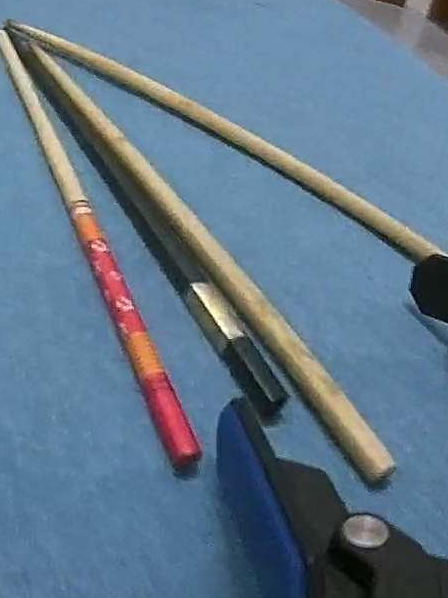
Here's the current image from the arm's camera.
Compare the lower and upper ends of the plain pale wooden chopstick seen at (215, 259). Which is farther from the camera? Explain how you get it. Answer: Ends: lower (386, 477); upper (31, 49)
Axis, upper to lower (right, down, forward): (0.53, 0.67, -0.51)
Result: upper
